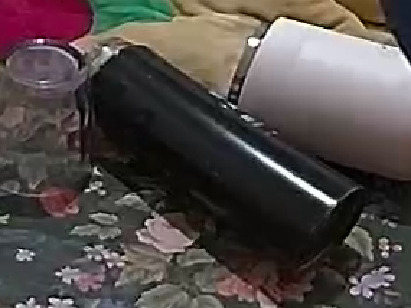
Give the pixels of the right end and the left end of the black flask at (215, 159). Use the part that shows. (344, 242) and (88, 70)
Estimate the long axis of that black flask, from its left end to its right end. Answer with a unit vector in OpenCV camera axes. (0.71, 0.52, -0.48)
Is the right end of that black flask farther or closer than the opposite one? closer
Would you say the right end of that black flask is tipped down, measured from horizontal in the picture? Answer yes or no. yes
